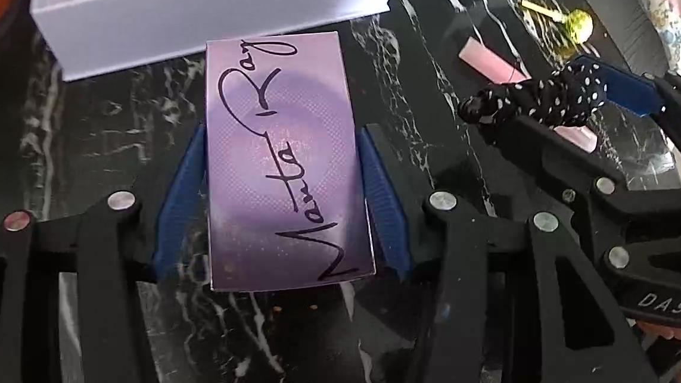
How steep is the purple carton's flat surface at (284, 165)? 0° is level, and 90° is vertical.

9°

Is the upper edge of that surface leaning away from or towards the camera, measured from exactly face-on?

away from the camera

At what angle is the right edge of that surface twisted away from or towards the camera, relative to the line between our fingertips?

1° away from the camera

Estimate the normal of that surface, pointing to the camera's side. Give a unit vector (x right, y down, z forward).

(0.20, -0.11, -0.97)

